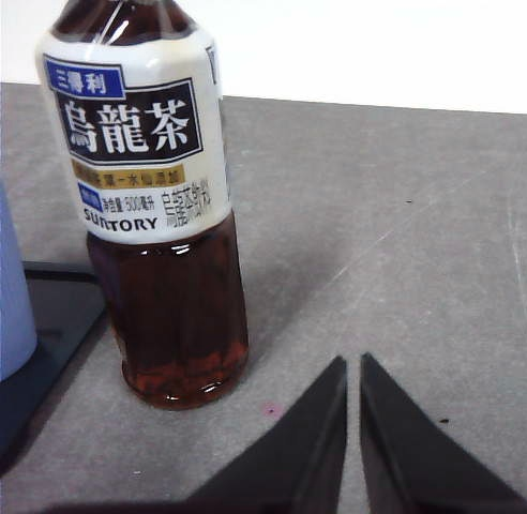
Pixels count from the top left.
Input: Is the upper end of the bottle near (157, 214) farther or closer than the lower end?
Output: Closer.
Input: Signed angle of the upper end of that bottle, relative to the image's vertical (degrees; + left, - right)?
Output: 11
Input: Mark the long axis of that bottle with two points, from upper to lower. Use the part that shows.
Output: (117, 0) and (193, 406)
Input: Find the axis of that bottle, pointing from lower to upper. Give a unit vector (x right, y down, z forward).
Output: [-0.04, -0.83, -0.56]
